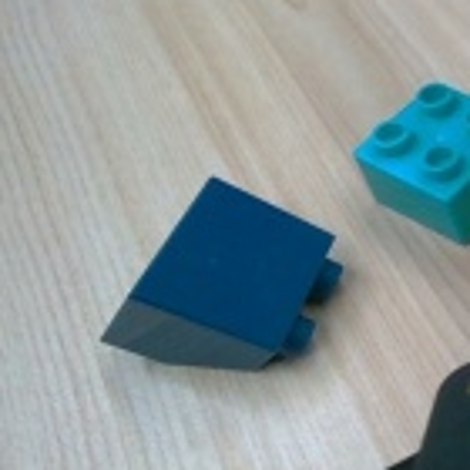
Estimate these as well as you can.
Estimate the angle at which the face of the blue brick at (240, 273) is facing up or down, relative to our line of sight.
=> 20° up
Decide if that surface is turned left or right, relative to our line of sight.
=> right
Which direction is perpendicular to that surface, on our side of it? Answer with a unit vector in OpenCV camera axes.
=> [0.24, -0.37, -0.90]
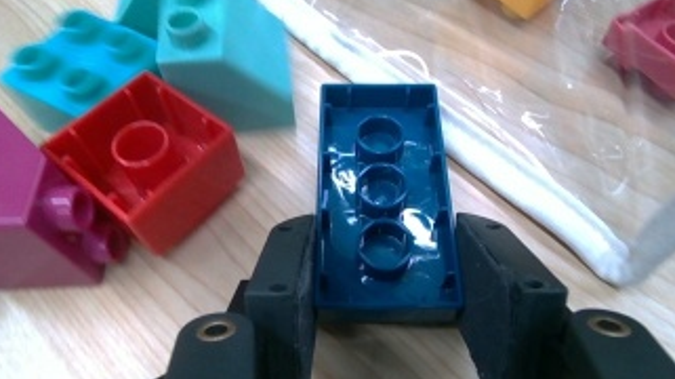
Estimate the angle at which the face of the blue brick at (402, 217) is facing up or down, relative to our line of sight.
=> 28° up
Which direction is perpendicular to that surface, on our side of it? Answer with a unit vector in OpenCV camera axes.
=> [-0.04, -0.52, -0.85]
